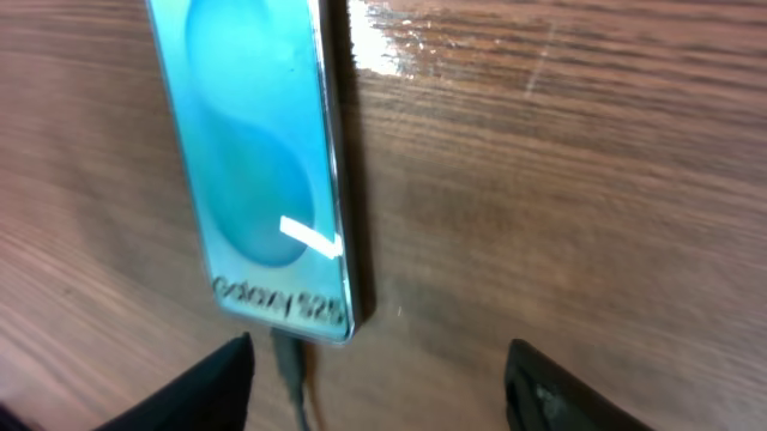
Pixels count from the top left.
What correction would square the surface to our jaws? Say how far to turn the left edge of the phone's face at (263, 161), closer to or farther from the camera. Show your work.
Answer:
Normal (right, down, forward): x=-0.44, y=0.29, z=-0.85
Line between the fingertips: x=1.00, y=0.01, z=0.00
Result: Turn it closer to the camera by 26°
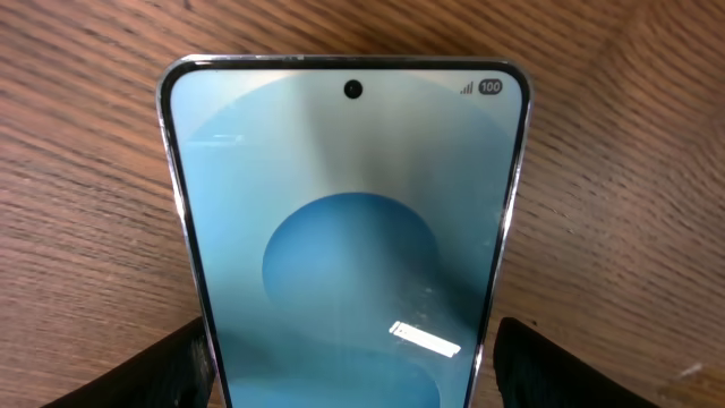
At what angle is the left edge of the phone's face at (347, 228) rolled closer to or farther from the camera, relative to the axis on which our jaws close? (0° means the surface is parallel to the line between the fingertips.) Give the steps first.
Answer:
Normal (right, down, forward): x=0.05, y=0.39, z=-0.92
Line between the fingertips: x=1.00, y=0.01, z=0.00
Result: Closer to the camera by 3°
